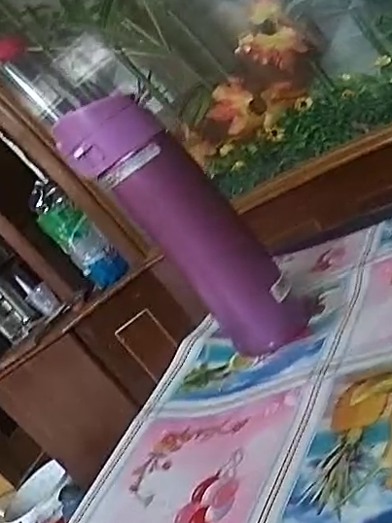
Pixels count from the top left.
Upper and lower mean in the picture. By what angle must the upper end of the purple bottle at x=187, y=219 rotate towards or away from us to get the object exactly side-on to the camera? Turn it 6° away from us
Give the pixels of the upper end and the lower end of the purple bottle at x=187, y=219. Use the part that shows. x=80, y=103 and x=284, y=345
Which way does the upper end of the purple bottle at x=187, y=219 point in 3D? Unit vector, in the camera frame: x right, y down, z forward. [-0.60, -0.78, -0.17]
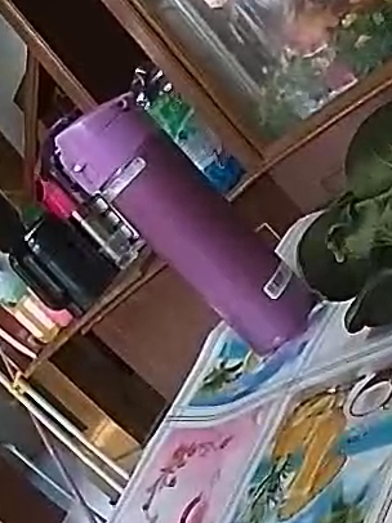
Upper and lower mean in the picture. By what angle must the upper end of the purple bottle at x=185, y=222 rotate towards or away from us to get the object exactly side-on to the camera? Turn it 6° away from us
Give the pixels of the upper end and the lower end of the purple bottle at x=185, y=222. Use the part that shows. x=79, y=108 and x=296, y=333
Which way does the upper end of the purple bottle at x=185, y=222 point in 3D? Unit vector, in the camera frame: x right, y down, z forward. [-0.71, -0.69, -0.14]
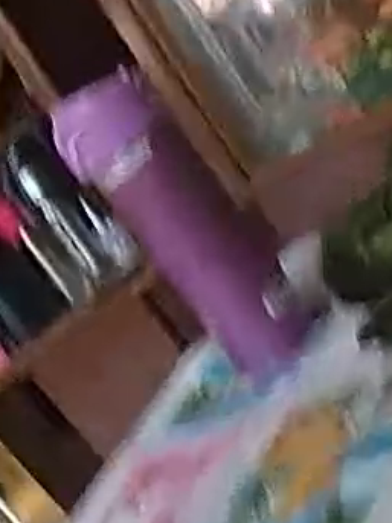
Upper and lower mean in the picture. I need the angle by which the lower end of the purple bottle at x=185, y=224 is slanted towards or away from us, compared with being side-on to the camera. 5° away from us
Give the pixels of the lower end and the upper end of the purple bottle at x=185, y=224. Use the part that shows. x=294, y=363 and x=81, y=85
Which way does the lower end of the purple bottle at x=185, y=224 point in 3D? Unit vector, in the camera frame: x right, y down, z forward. [0.63, 0.77, 0.13]
